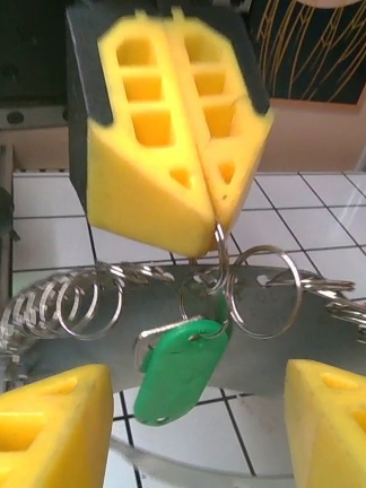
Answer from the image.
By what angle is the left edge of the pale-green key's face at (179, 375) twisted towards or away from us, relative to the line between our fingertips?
9° towards us
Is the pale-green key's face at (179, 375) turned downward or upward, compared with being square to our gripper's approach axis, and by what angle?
12° downward
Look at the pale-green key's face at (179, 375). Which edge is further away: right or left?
the right edge
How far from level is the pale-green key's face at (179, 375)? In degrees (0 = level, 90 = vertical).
88°
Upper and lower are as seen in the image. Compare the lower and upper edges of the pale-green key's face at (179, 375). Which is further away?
the lower edge
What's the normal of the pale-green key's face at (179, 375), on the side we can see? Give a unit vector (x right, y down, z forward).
x=0.15, y=0.64, z=-0.75
